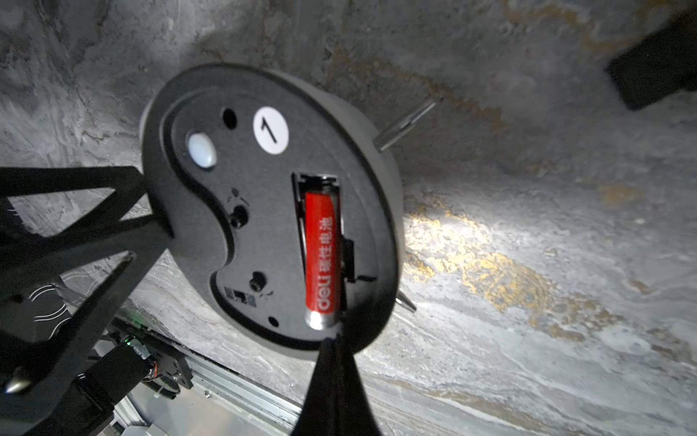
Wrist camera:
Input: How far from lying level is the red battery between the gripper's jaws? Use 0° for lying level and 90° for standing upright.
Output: 9 degrees.
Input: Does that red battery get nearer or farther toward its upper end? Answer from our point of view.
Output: Nearer.
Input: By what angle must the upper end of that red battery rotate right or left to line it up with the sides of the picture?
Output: Turn it right by 2 degrees.
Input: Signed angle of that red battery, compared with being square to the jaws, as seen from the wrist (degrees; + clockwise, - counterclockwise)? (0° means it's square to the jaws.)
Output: -2
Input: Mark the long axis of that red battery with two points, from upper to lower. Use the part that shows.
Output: (319,191) and (325,329)
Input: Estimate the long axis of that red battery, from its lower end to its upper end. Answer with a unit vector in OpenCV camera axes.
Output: (-0.01, -0.95, -0.30)
